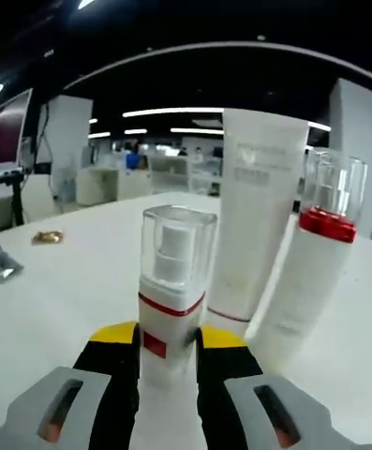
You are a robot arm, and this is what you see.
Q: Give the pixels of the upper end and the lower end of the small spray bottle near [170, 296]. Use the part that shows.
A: [179, 206] and [161, 385]
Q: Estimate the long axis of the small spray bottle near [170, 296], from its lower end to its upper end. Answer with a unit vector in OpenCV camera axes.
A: (0.10, -0.98, -0.20)
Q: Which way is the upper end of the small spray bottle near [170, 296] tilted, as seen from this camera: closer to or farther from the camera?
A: Closer
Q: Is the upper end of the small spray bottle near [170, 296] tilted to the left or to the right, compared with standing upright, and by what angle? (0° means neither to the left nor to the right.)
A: 1° left
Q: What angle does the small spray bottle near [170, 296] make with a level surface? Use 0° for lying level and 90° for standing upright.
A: 84°
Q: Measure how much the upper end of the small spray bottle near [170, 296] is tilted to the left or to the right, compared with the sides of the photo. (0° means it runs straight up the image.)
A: 6° right
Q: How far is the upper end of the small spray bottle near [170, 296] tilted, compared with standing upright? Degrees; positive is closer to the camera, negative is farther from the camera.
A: -6
